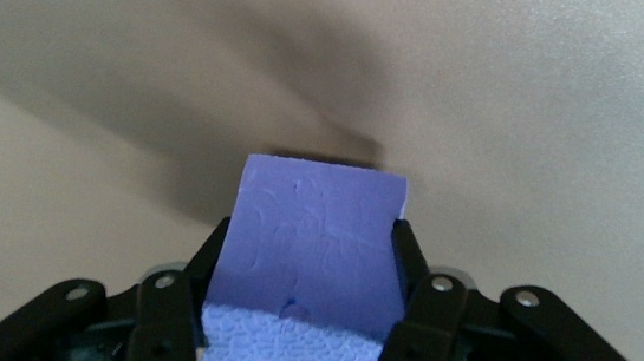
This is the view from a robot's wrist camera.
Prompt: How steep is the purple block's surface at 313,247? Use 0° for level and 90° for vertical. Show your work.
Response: Normal (right, down, forward): [0.11, -0.67, -0.74]
Up: [-0.07, 0.63, -0.77]
Result: 82°

